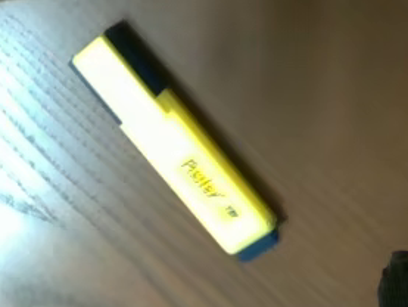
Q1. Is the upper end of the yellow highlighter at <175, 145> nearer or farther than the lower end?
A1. Nearer.

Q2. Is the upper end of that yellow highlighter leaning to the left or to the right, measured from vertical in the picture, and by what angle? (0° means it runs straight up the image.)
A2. Left by 38 degrees.

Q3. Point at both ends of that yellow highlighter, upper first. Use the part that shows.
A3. <94, 40> and <261, 254>

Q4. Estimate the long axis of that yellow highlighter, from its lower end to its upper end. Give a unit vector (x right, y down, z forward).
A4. [-0.58, -0.76, -0.28]

